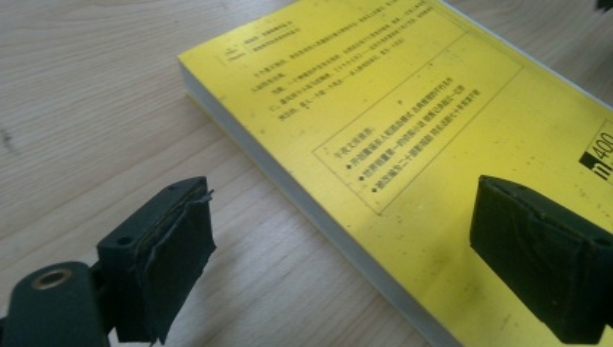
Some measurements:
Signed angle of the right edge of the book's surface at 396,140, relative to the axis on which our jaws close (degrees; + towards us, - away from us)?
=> -7
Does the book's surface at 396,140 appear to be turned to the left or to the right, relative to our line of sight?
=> To the right.
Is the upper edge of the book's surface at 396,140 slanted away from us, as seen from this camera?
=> Yep.
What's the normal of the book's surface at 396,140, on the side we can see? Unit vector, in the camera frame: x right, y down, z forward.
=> [0.12, -0.46, -0.88]
